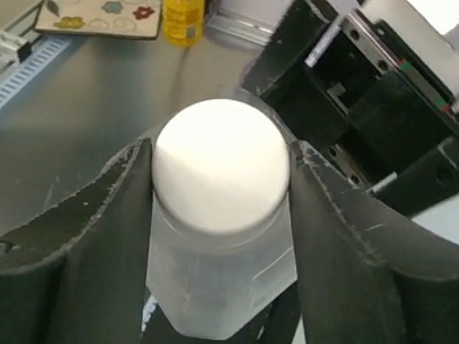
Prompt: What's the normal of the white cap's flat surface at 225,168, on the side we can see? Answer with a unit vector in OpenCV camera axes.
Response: [0.04, -0.28, -0.96]

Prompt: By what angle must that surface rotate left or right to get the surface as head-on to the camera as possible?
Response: turn it left by 2°

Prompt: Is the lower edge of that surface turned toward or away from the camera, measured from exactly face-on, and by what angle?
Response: toward the camera by 16°

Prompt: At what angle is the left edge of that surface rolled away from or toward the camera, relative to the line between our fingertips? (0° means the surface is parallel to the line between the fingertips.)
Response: toward the camera by 3°

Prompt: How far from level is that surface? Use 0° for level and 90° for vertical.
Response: 21°

